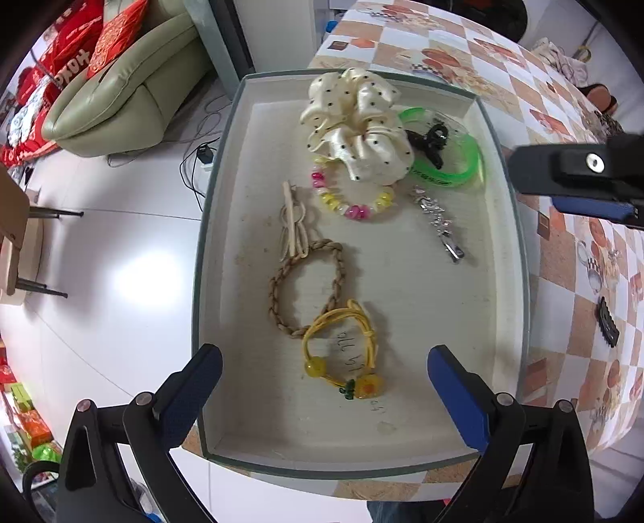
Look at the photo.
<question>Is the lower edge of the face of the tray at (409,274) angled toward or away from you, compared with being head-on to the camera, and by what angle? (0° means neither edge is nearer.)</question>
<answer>9° toward</answer>
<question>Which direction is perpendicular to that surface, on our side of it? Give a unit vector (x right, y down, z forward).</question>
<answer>[-0.03, -0.20, -0.98]</answer>
